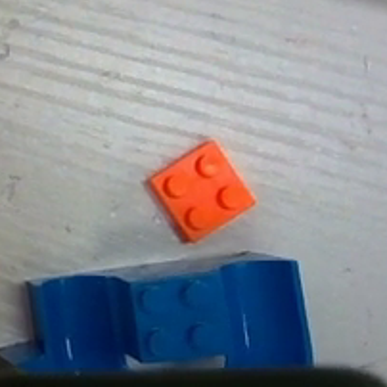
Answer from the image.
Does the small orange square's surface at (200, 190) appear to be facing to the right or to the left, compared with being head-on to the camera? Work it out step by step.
Normal (right, down, forward): [0.35, -0.03, -0.94]
Result: Right
